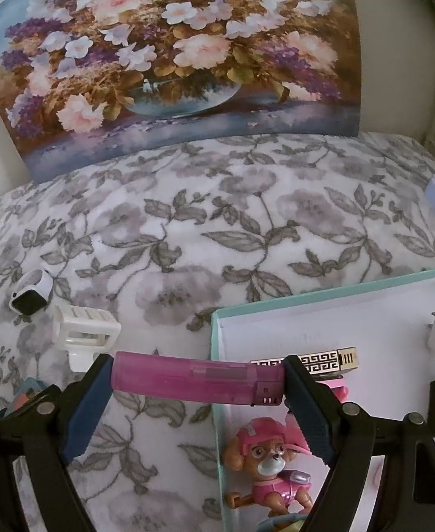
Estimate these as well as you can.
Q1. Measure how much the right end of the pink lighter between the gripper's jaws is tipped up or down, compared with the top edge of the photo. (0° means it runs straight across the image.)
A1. 7 degrees down

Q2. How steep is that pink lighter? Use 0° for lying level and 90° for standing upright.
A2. 9 degrees

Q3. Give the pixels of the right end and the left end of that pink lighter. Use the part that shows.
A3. (284, 388) and (112, 368)

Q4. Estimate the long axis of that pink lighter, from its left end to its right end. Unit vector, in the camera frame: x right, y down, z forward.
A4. [0.99, 0.10, 0.01]

